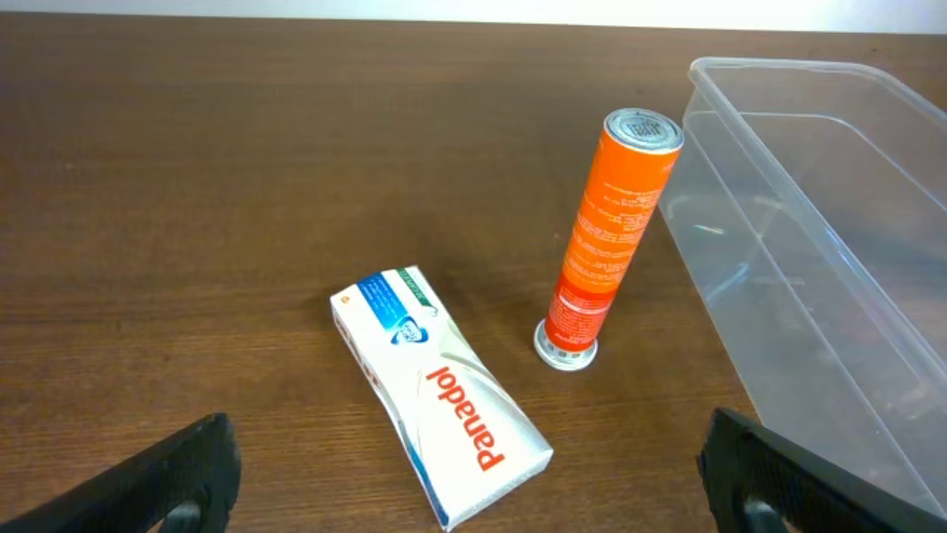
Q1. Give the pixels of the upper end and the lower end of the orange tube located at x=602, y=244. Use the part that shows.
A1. x=652, y=111 and x=555, y=368

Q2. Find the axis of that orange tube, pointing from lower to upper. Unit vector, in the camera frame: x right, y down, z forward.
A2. [0.06, -0.66, -0.75]

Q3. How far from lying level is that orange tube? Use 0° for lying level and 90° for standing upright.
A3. 89°.

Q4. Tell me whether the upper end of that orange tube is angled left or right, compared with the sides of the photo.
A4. Right.

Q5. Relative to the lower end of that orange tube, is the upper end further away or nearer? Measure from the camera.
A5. Nearer.

